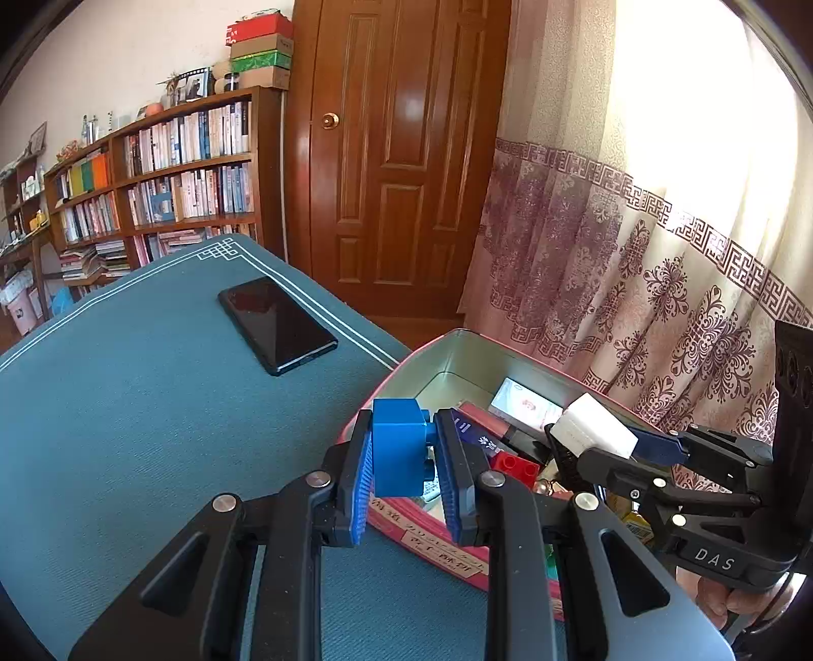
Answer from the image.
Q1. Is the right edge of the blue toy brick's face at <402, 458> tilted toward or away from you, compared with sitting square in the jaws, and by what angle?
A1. toward me by 1°

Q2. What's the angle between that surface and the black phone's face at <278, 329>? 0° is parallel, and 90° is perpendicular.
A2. 51°

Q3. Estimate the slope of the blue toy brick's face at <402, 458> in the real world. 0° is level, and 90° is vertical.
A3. 50°

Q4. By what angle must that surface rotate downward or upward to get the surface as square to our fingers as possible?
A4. turn it downward by 15°

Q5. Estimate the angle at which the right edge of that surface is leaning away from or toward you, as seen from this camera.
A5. toward me by 1°

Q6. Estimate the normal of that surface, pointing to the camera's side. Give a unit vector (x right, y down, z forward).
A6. [0.00, -0.03, -1.00]

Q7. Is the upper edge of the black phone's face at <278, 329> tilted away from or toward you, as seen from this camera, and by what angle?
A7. away from me by 52°

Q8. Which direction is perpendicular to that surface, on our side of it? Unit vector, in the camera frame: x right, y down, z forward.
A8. [0.16, -0.78, -0.61]

